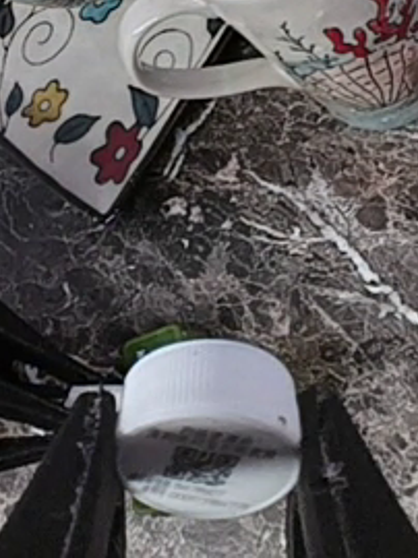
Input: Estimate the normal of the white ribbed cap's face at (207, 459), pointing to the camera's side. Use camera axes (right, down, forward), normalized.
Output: x=0.03, y=0.61, z=-0.79
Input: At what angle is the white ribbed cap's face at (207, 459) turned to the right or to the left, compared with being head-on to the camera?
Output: 2 degrees right.
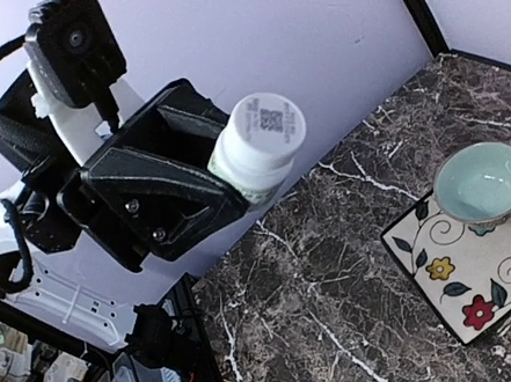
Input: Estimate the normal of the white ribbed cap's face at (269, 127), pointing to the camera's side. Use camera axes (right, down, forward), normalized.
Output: x=0.22, y=-0.36, z=-0.91
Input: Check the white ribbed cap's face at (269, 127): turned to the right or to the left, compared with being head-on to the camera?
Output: Right.
